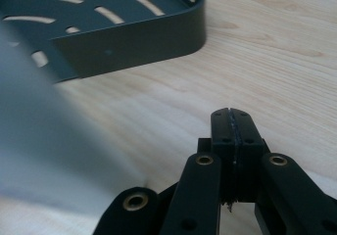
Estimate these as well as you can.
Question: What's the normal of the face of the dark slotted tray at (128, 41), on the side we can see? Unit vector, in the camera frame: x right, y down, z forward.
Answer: [0.19, 0.81, -0.55]

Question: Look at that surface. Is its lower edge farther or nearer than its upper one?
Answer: Farther

